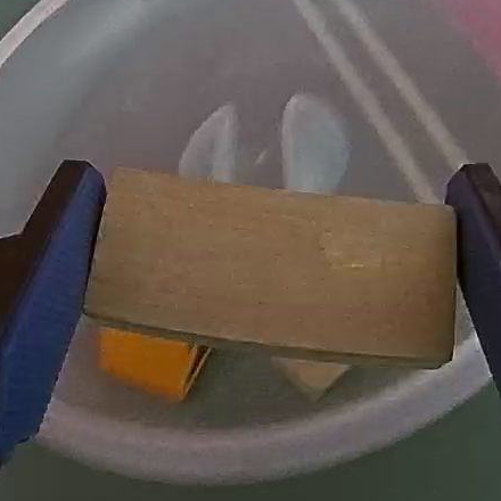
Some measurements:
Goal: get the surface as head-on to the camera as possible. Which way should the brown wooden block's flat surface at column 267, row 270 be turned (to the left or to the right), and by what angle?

Turn it right by 5 degrees

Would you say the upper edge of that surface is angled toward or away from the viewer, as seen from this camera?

Away

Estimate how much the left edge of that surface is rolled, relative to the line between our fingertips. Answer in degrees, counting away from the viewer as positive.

5

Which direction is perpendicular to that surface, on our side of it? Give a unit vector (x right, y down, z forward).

[-0.11, -0.26, -0.96]

